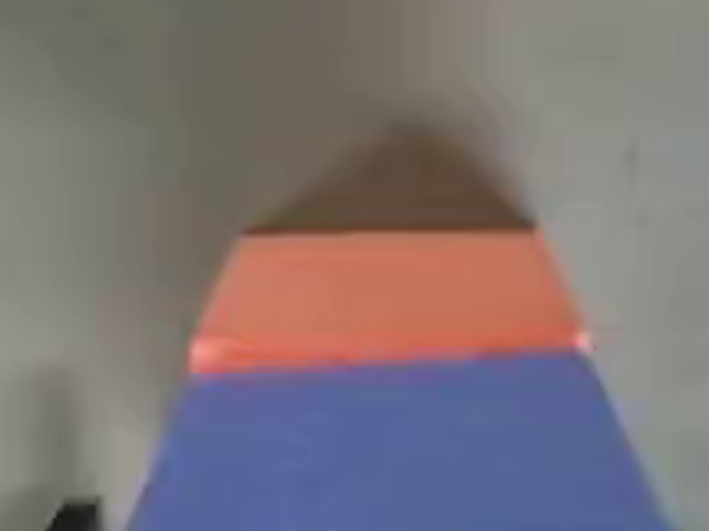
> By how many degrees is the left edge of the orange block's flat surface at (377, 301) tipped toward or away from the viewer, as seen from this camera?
away by 3°
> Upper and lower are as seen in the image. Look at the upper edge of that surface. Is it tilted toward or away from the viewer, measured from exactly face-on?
away
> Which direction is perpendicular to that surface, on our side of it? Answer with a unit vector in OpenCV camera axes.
[-0.02, -0.97, -0.26]
